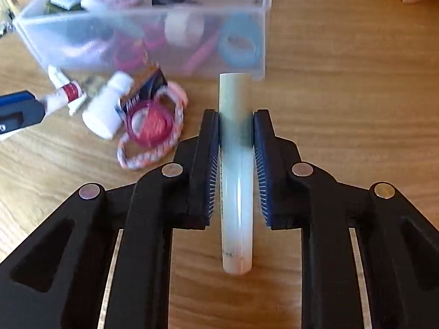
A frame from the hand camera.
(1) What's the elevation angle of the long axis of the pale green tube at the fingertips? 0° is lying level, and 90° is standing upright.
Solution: 40°.
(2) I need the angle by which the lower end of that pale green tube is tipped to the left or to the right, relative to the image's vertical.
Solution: 1° to the right.
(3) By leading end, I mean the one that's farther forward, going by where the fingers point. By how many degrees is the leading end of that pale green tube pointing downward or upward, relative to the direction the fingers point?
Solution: 67° upward.
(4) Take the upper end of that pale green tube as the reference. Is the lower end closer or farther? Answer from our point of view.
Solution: Farther.
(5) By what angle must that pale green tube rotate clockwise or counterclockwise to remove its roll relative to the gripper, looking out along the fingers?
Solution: Turn it 1° clockwise.
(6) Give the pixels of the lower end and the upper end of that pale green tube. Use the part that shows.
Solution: (239, 274) and (235, 72)
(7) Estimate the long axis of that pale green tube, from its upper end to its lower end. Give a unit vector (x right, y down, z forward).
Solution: [0.02, 0.96, 0.27]
